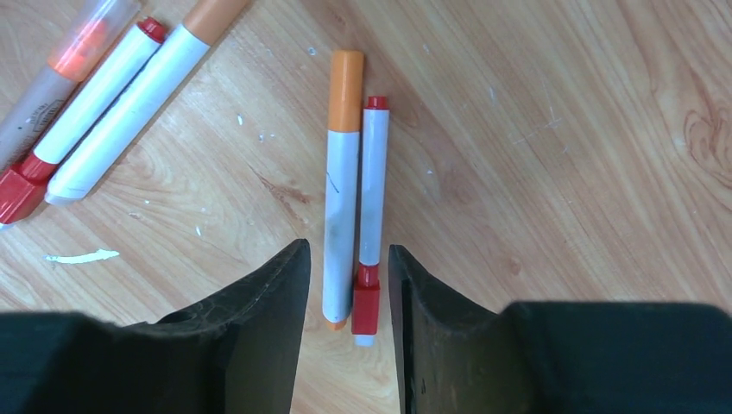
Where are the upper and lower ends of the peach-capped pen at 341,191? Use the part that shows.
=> 347,50 and 336,329
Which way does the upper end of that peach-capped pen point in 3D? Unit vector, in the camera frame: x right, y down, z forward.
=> (0.06, -0.95, -0.32)
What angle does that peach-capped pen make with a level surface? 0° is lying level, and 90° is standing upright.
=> 0°
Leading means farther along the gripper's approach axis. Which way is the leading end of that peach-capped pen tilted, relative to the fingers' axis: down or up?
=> up
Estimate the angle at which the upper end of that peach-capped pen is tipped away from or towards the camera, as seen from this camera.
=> 19° towards
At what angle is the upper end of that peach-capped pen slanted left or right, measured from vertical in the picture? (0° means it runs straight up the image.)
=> 2° right
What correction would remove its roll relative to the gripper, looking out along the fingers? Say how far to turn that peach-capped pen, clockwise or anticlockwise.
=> turn it 5° anticlockwise
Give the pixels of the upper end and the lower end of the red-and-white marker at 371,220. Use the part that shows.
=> 378,96 and 363,346
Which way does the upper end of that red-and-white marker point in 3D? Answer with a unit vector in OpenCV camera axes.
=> (0.05, -0.96, -0.28)
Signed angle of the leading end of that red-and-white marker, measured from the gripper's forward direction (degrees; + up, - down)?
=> 56
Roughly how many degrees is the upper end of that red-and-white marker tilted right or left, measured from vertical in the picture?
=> 3° right
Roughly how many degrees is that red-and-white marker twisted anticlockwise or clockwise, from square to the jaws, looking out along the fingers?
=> 4° clockwise
